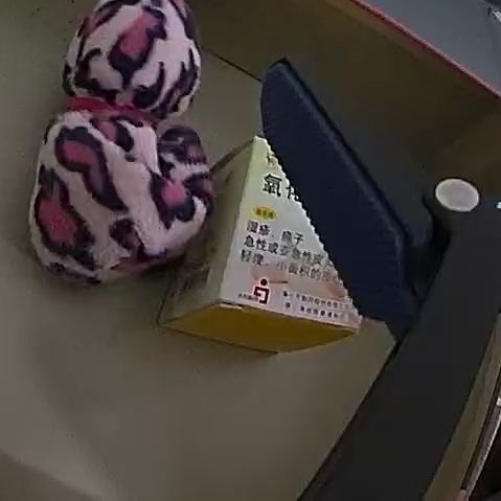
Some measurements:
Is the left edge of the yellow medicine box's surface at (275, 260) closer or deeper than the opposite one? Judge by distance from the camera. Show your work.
Normal (right, down, forward): (0.45, -0.23, -0.87)
Result: Closer.

